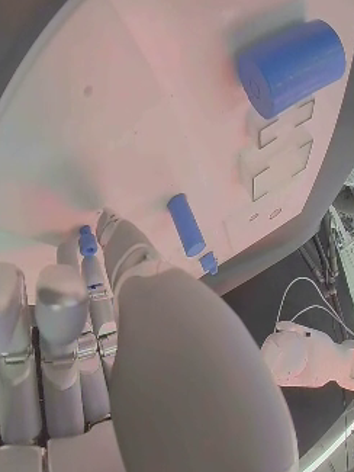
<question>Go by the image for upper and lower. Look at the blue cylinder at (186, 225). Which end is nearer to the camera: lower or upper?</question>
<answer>lower</answer>
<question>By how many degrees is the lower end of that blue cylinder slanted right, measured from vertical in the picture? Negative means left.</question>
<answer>22</answer>
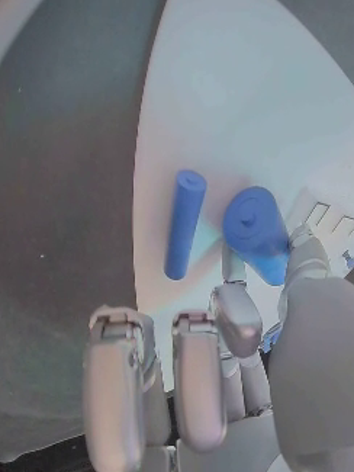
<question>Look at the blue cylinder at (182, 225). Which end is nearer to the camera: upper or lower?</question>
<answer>upper</answer>
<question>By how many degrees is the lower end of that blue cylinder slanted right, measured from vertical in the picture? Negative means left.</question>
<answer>-11</answer>
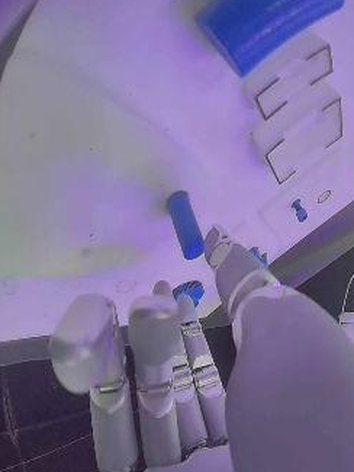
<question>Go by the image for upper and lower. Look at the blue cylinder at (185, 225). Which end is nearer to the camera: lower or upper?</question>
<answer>lower</answer>
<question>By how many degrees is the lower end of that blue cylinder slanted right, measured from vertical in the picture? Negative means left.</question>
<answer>18</answer>
